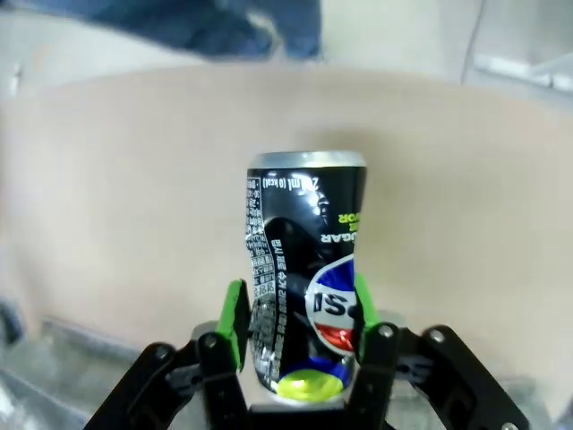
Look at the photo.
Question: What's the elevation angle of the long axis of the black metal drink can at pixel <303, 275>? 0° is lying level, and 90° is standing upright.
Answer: 8°

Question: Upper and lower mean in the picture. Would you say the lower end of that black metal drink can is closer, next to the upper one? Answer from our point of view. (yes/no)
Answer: no

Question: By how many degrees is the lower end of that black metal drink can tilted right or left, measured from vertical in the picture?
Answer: 0°

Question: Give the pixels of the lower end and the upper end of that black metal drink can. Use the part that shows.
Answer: <301, 400> and <303, 150>

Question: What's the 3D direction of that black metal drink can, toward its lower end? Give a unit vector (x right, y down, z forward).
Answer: [0.01, 1.00, 0.08]

